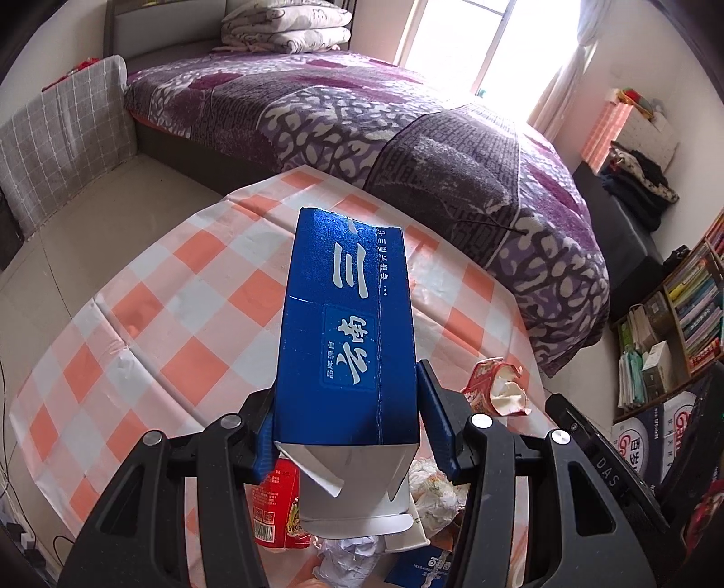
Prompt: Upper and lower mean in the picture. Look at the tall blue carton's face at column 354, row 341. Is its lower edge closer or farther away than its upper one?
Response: Closer.

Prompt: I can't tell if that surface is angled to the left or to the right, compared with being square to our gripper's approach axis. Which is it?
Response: Right.

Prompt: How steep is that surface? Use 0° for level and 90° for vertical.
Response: 9 deg.

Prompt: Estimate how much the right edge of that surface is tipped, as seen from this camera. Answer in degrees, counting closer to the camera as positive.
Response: -16

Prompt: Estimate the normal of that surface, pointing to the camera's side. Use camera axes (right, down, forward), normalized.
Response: x=0.29, y=-0.42, z=-0.86

